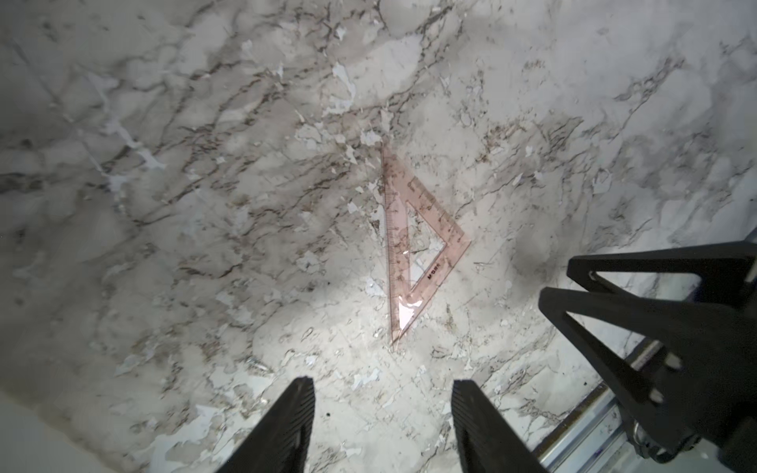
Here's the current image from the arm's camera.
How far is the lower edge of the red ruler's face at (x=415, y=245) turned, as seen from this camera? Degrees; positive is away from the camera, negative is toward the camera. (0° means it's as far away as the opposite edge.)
6
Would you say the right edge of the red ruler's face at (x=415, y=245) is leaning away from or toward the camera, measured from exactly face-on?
away
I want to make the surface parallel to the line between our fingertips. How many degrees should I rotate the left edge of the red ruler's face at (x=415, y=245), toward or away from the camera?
turn it 18° away from the camera
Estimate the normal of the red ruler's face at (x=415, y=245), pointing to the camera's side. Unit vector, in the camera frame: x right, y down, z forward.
(0.30, 0.06, -0.95)
